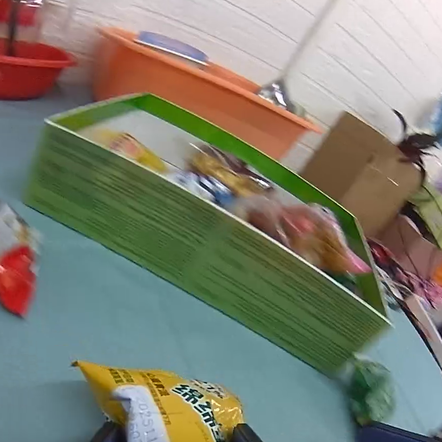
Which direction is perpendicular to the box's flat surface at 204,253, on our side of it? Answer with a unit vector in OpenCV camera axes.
[-0.18, 0.40, -0.90]

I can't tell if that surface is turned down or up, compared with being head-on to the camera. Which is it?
down

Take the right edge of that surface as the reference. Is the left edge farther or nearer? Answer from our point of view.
farther

